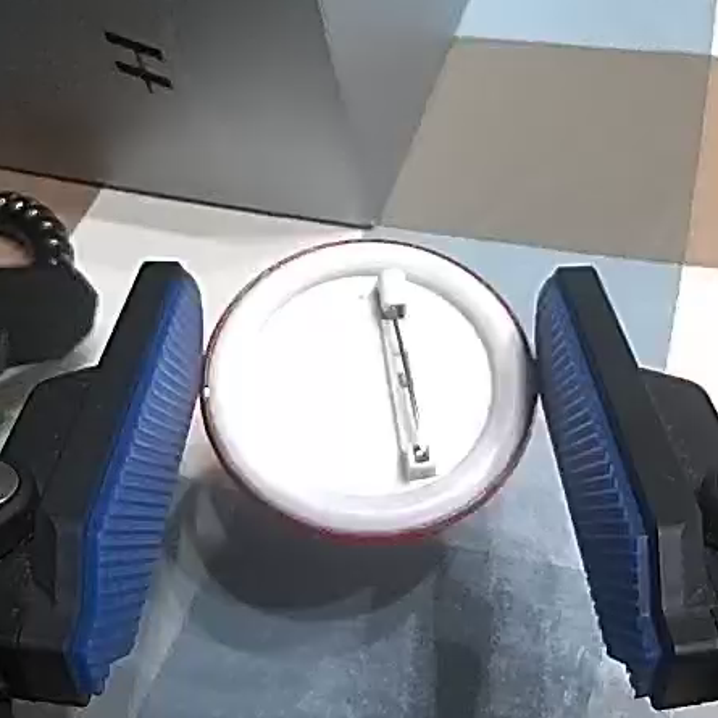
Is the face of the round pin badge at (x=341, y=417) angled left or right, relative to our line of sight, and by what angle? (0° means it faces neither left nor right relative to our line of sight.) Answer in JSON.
{"direction": "left", "degrees": 4}

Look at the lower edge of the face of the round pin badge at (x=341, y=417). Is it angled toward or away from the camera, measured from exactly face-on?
toward

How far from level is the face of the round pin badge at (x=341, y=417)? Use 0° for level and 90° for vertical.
15°

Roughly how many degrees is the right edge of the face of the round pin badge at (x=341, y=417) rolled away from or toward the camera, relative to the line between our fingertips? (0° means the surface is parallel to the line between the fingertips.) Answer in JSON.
{"direction": "toward", "degrees": 2}

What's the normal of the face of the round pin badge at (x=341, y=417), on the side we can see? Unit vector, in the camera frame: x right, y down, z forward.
[-0.04, -0.36, -0.93]

